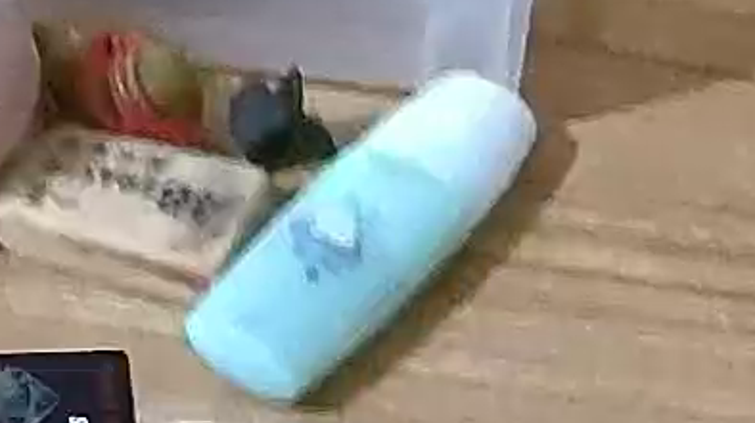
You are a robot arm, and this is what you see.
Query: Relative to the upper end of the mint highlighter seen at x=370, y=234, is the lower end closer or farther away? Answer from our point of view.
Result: Closer
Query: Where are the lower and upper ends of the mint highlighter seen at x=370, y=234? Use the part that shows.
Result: x=224, y=384 and x=512, y=81
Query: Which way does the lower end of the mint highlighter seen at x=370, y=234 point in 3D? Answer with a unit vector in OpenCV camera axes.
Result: x=-0.56, y=0.58, z=-0.59
